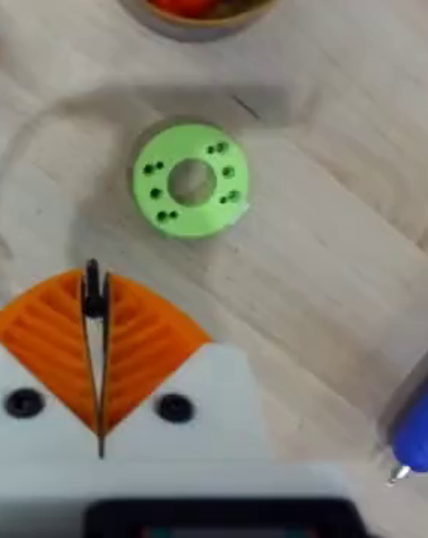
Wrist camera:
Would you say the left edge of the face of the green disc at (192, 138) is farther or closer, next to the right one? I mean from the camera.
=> Closer.
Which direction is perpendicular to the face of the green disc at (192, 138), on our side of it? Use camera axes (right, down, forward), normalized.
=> [0.21, 0.24, -0.95]
